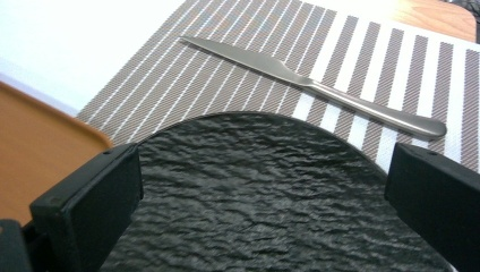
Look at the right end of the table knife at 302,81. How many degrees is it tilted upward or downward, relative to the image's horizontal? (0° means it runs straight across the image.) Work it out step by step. Ends: right 441,139; left 182,32
Result: Downward by 22 degrees
